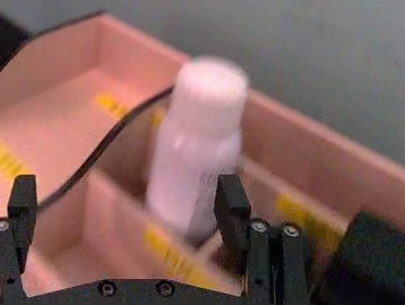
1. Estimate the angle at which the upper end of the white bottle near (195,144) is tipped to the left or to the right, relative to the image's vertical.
Right by 17°.
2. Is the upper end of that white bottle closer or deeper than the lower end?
Closer.
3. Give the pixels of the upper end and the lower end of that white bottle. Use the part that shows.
(221,59) and (168,232)
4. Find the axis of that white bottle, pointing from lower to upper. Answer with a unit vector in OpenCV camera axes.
x=0.27, y=-0.79, z=-0.54
